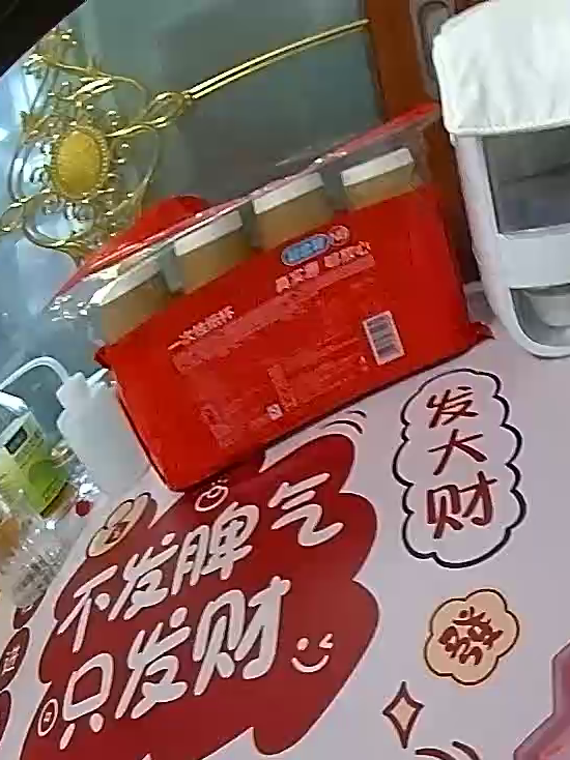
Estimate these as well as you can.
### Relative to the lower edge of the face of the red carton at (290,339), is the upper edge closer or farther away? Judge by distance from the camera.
Closer

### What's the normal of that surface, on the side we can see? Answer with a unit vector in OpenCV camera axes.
[0.06, 0.31, -0.95]

